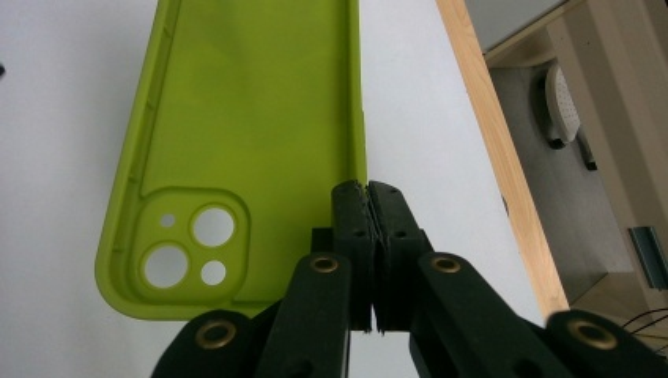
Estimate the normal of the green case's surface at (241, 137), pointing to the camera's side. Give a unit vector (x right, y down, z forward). x=0.14, y=-0.29, z=-0.95
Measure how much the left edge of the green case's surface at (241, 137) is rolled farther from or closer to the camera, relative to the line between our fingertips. 8° closer
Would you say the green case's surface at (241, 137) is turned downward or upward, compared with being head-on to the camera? up
